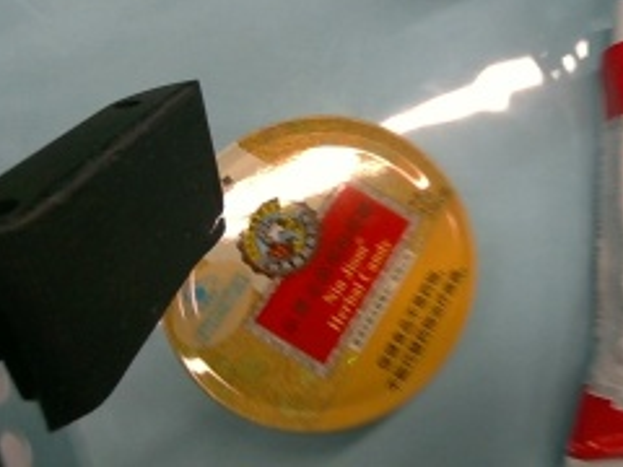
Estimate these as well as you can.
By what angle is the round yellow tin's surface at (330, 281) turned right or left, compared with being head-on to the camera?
4 deg left.
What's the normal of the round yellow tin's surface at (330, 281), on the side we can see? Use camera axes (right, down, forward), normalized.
(-0.11, -0.12, -0.99)
